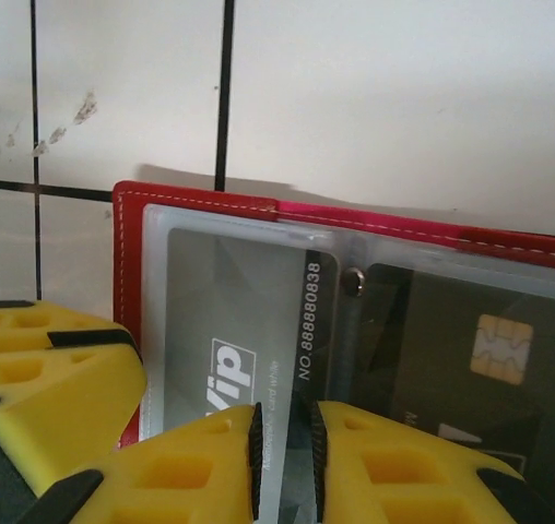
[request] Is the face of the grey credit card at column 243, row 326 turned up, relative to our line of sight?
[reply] No.
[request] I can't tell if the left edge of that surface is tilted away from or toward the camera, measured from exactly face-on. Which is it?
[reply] Away.
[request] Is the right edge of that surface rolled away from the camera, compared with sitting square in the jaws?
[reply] No.
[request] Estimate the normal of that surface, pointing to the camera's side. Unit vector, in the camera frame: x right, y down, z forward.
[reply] x=-0.58, y=0.09, z=-0.81
